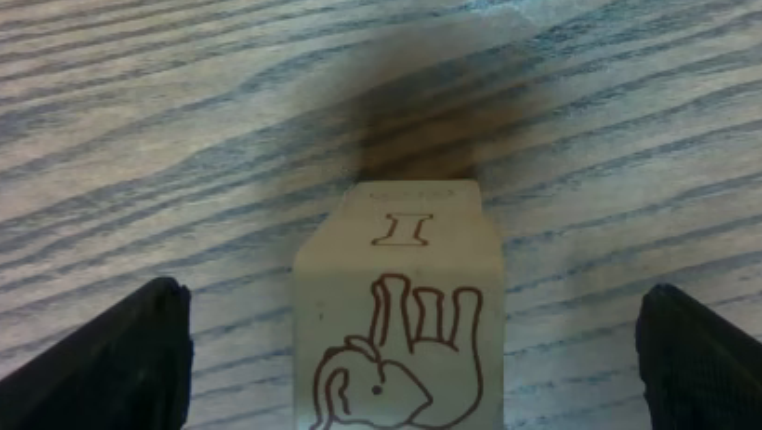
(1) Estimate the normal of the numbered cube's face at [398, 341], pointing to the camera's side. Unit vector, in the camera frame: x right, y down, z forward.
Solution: x=-0.10, y=0.20, z=-0.98
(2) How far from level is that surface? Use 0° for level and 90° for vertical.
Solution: 3°.
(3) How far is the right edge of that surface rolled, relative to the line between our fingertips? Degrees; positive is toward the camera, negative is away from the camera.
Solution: 1
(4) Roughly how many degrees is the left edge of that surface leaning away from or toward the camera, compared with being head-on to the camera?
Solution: 4° away.
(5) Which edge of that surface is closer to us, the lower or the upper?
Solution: Upper.
